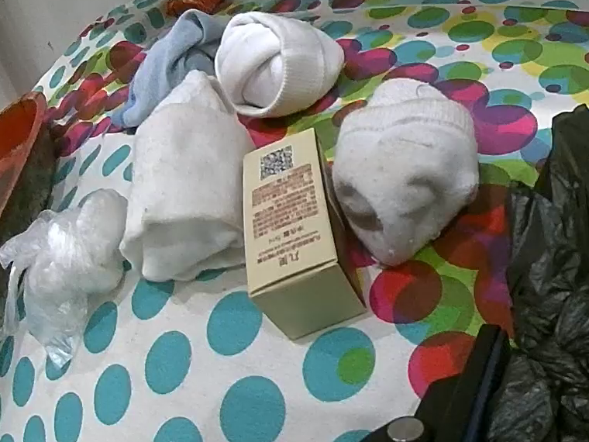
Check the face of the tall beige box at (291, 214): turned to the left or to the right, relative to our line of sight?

Left.

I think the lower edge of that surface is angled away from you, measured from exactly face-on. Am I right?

Nope.

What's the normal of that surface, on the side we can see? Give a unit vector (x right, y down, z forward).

(-0.40, -0.61, -0.68)

